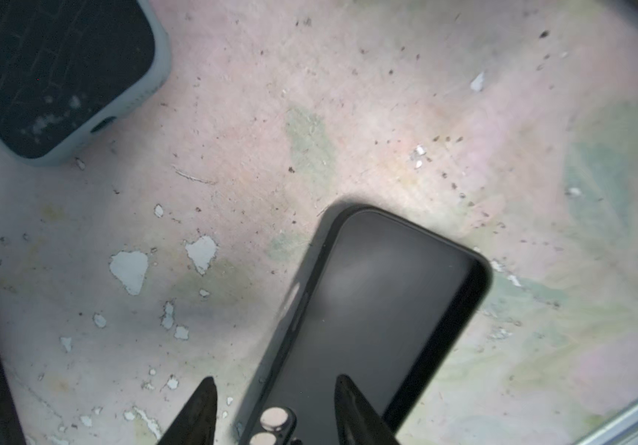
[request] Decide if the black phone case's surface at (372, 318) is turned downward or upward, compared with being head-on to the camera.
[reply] Down.
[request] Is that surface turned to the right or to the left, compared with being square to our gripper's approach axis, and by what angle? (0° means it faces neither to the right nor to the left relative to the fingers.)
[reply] 1 degree left.
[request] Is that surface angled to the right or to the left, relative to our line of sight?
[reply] Right.
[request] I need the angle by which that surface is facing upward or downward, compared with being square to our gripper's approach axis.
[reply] 11 degrees up.
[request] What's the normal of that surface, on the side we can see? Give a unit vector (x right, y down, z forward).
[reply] (0.16, 0.20, -0.97)
